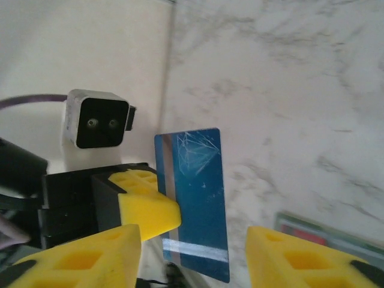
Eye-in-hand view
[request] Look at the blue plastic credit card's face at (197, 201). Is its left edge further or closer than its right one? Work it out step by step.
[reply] Normal (right, down, forward): (-0.69, 0.05, -0.73)
Result: further
